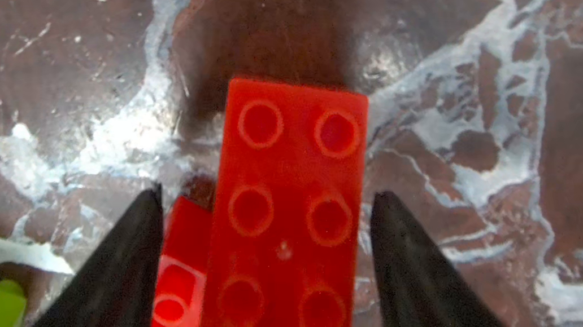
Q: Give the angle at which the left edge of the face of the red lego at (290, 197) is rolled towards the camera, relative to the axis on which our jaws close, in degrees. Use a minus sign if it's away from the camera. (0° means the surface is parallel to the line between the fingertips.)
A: -2
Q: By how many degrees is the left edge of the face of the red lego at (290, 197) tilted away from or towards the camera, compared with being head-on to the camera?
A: Towards by 3 deg
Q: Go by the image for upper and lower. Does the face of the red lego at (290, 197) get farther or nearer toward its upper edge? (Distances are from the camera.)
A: Nearer
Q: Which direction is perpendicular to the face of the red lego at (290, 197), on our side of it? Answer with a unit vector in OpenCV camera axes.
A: x=0.05, y=0.29, z=-0.96
